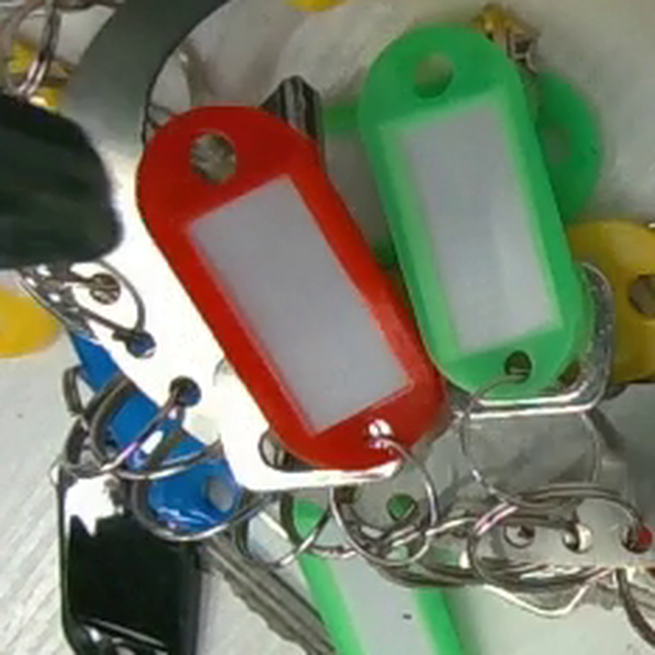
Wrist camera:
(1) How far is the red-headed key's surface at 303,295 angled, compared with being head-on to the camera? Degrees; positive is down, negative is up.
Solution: 2
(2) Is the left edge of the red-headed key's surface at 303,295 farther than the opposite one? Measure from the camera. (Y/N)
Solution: Y
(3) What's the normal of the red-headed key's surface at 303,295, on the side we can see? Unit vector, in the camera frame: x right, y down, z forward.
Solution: x=-0.24, y=0.06, z=-0.97
